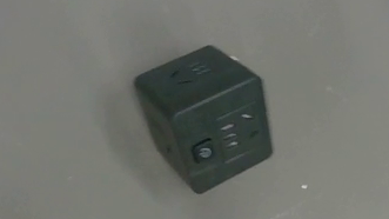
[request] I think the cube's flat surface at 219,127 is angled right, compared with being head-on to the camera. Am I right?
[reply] yes
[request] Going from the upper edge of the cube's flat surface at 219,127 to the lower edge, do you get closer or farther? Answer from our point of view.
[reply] farther
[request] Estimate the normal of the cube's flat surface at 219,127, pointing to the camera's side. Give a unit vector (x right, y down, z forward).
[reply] (0.42, 0.35, -0.83)
